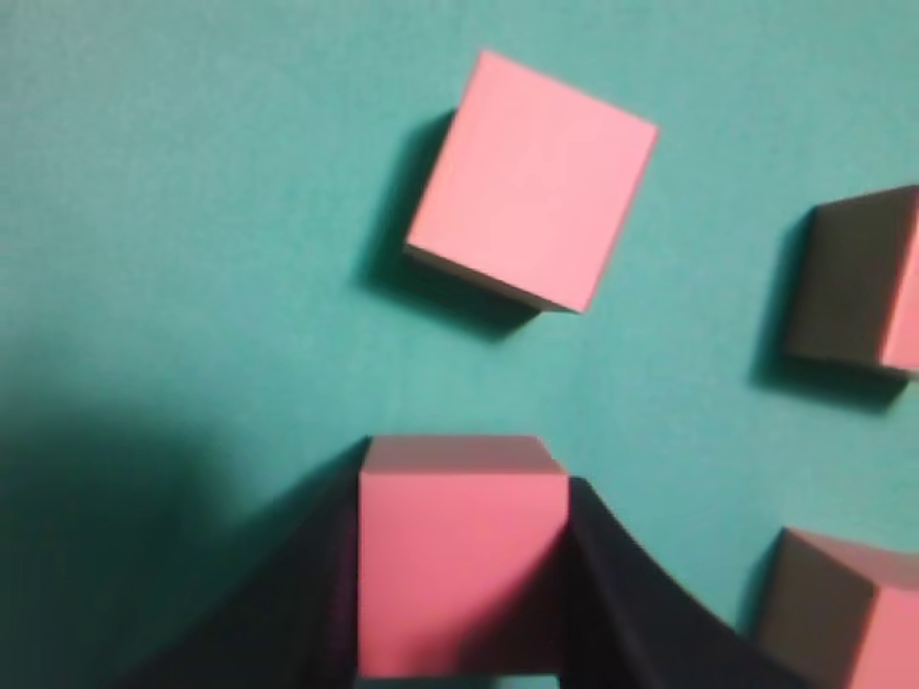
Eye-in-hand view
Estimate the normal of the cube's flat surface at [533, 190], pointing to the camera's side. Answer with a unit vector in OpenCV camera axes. x=0.02, y=0.10, z=-0.99
